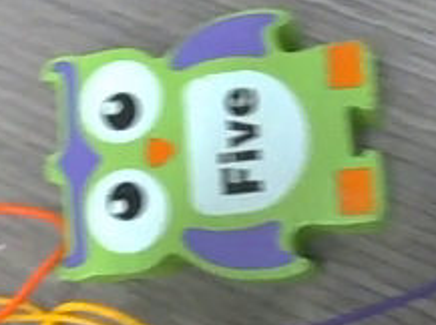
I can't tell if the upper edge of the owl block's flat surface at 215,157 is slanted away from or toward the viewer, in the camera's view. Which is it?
Away.
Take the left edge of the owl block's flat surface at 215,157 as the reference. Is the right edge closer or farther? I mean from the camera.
Closer.
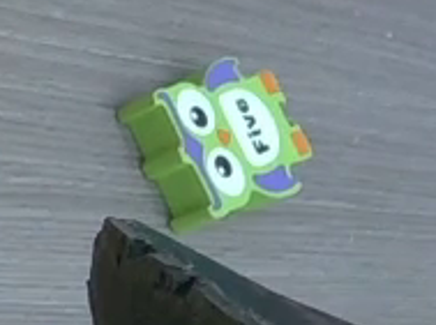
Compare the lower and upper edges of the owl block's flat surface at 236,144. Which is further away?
Upper.
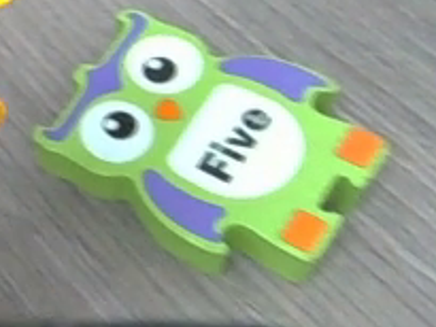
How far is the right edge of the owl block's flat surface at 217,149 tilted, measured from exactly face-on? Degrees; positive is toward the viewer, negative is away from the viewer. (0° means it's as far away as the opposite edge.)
-4
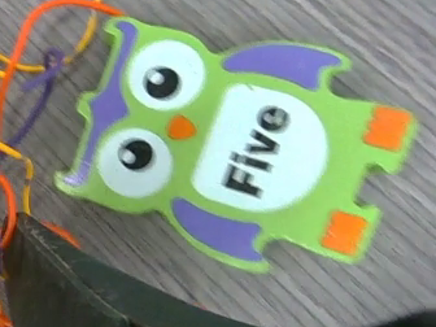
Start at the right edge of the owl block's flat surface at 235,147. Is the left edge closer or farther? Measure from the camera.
Closer.
